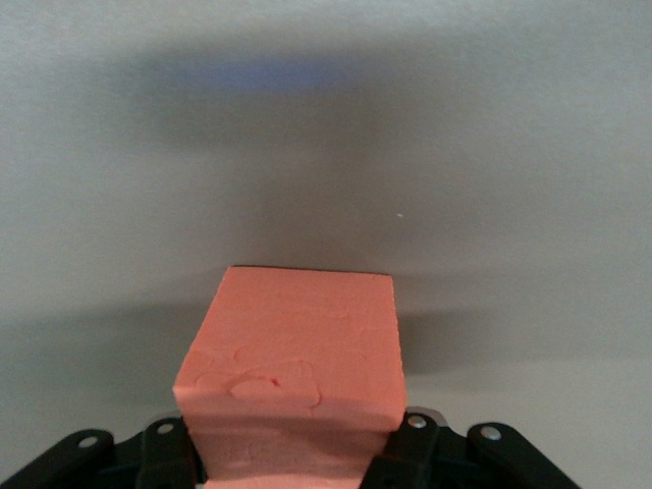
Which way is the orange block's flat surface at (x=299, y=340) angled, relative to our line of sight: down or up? Up
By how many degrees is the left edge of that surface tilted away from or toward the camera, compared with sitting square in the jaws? 2 deg toward
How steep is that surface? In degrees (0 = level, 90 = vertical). 86 deg
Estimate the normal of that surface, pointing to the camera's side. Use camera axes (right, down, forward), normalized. (0.03, -0.83, -0.55)
